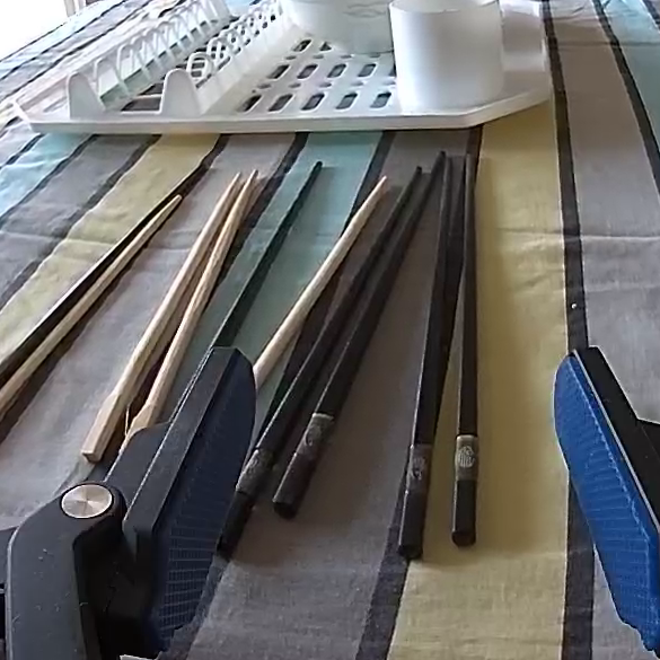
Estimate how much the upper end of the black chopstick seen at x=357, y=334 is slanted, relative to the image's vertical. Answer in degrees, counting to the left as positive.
-23
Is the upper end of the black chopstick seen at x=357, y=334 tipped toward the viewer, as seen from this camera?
no
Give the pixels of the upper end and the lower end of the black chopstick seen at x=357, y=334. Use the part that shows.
x=435, y=152 and x=279, y=515
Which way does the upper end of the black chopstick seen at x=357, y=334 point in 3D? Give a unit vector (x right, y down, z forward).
(0.31, -0.64, 0.70)
